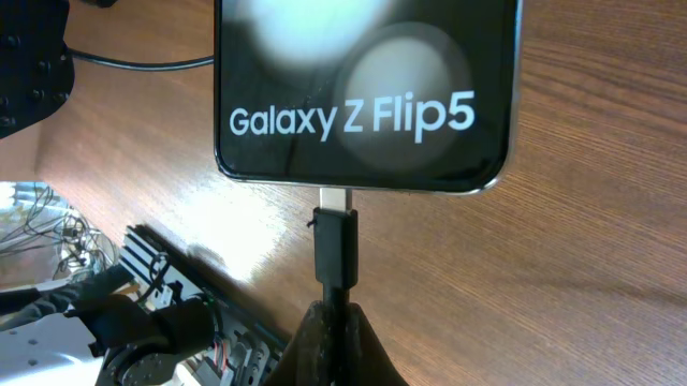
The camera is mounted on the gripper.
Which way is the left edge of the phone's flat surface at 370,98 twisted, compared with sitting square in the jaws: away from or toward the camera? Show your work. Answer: Normal (right, down, forward): [-0.41, 0.09, -0.91]
Line between the fingertips: [1.00, 0.01, 0.00]
Result: Away from the camera.
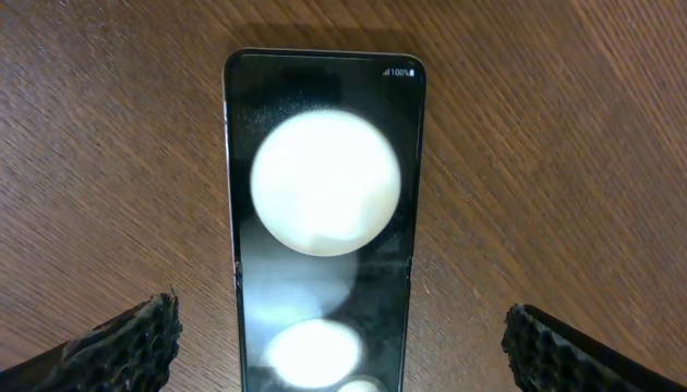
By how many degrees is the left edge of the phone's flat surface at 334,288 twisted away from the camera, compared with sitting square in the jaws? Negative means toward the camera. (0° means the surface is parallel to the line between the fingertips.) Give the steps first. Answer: Normal (right, down, forward): [0.11, 0.24, -0.96]
Line between the fingertips: [1.00, 0.01, -0.02]
Result: -7
